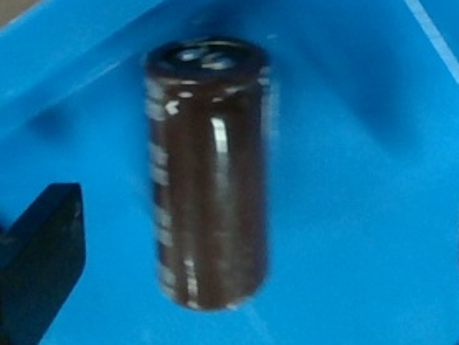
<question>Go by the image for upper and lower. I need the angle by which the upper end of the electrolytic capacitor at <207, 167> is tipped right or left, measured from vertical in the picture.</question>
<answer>1 deg left</answer>
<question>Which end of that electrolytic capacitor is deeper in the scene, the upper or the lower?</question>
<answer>lower</answer>
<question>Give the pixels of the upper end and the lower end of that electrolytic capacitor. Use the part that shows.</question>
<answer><204, 37> and <211, 311></answer>
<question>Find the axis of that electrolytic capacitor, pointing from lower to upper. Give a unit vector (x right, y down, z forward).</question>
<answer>[-0.03, -0.87, -0.50]</answer>
